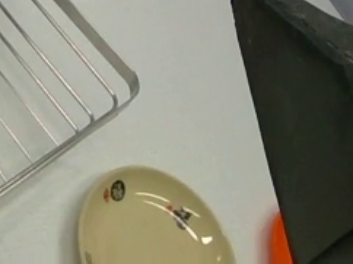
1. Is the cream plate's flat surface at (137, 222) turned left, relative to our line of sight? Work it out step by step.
Normal (right, down, forward): [0.53, -0.50, -0.69]
Result: no
